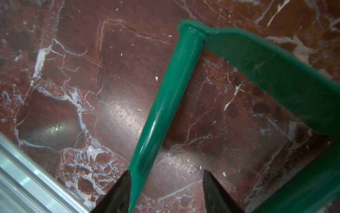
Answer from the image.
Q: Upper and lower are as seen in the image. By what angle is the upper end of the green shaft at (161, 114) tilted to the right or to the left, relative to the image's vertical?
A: 21 degrees to the right
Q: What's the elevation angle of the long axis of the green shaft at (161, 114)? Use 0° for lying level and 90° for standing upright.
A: 1 degree
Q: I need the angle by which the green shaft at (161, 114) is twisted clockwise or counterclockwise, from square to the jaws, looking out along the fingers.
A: 23 degrees clockwise
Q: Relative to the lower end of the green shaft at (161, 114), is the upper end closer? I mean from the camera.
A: yes
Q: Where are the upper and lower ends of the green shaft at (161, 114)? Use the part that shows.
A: (195, 27) and (124, 210)
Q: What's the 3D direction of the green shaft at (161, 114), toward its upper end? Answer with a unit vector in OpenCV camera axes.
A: (0.39, -0.91, -0.12)
